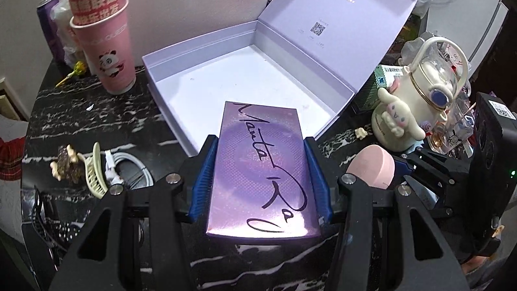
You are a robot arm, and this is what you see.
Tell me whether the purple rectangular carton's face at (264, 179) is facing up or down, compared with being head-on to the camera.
Up.

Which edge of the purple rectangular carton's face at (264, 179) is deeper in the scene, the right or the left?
The right edge.

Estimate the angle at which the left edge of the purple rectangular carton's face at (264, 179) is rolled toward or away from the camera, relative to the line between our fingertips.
9° toward the camera.

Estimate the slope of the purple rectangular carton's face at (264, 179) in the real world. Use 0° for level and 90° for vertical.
12°.

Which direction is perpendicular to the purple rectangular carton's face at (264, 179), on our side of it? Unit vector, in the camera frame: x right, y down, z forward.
[0.17, -0.61, -0.77]

